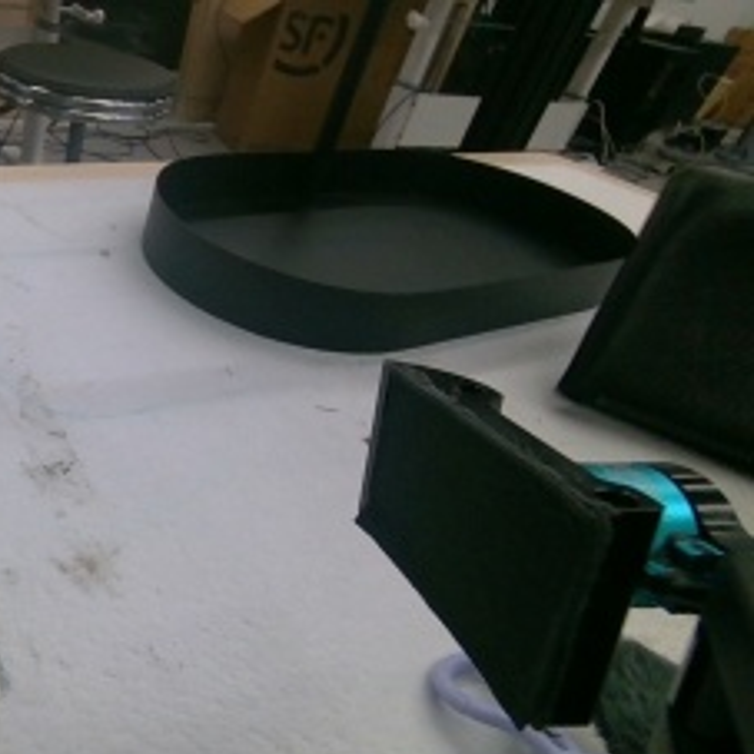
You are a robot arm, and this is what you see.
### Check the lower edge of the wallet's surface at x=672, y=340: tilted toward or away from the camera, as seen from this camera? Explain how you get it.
Normal (right, down, forward): (-0.38, 0.26, -0.89)
Result: Away

